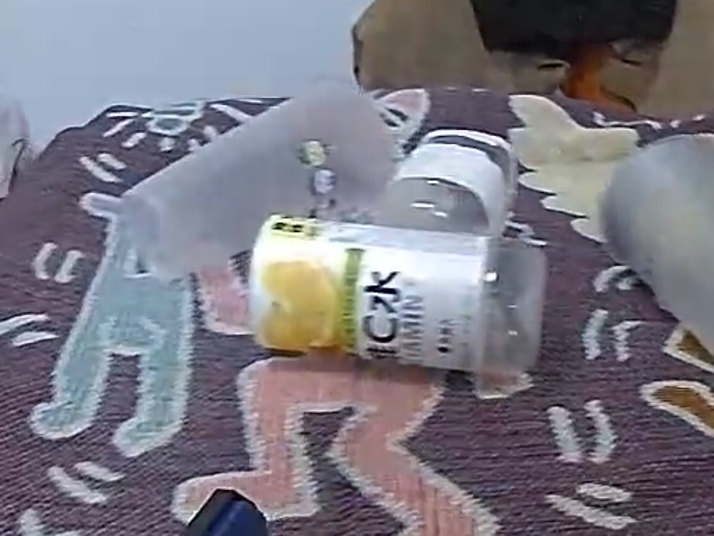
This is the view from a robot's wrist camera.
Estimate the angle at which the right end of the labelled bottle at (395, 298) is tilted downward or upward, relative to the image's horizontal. 7 deg down.
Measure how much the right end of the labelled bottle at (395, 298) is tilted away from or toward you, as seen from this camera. 8 deg toward.
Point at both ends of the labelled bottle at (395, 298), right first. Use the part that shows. (543, 316) and (247, 279)
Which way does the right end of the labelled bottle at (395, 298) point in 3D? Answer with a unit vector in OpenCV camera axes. x=0.98, y=0.12, z=-0.18
